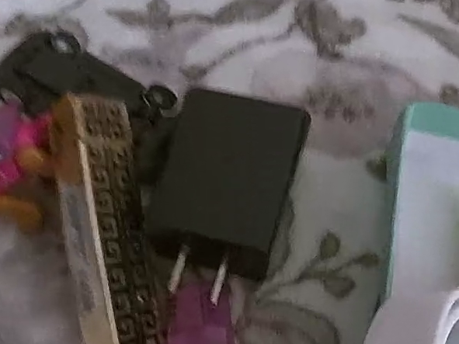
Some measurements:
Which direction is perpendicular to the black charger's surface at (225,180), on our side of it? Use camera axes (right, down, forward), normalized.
[0.12, -0.42, -0.90]
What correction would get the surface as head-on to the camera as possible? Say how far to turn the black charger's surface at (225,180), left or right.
Turn it 7° left.
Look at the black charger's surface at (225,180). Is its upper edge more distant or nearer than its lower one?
More distant.
